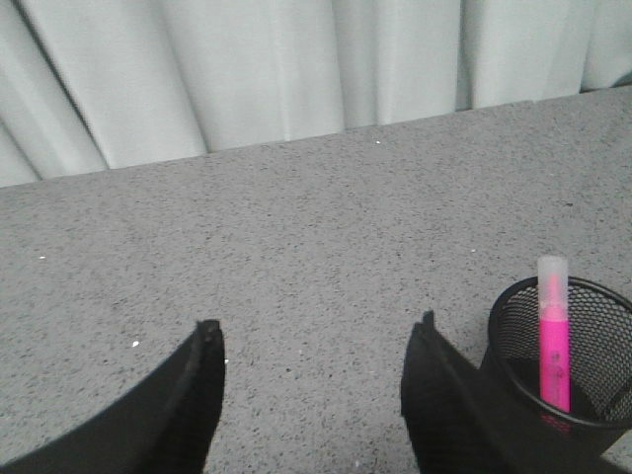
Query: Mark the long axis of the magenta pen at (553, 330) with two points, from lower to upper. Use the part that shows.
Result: (554, 409) and (553, 256)
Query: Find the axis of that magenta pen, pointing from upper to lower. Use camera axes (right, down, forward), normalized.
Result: [0.01, 1.00, 0.06]
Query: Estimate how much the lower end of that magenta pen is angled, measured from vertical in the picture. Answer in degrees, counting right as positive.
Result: 0
